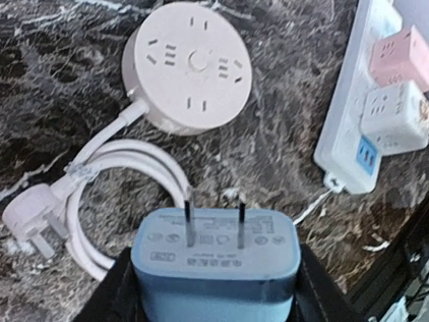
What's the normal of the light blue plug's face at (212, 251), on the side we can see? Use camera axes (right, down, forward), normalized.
[-0.02, -0.82, -0.57]
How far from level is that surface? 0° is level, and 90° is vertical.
56 deg.
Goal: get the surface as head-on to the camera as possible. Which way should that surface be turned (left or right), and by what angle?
Turn it right by 1 deg.
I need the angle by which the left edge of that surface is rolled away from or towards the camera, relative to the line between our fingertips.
0 deg.
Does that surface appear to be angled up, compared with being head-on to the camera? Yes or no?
Yes.
